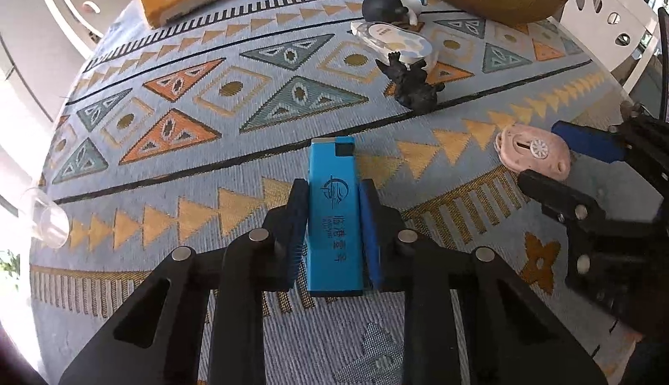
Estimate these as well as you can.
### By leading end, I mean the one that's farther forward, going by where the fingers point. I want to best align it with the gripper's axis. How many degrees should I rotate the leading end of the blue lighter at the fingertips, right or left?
Turn it right by 1°

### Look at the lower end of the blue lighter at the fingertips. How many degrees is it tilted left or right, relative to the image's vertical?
Right by 2°

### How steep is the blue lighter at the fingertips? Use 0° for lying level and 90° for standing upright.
4°

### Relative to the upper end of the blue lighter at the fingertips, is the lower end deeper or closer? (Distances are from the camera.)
Closer

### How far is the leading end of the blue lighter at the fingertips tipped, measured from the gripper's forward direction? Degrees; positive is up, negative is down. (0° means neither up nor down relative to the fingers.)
31

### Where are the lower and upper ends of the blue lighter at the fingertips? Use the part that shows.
[336, 296] and [331, 137]

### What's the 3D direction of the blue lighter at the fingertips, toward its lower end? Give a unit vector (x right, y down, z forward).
(0.03, 0.88, -0.47)

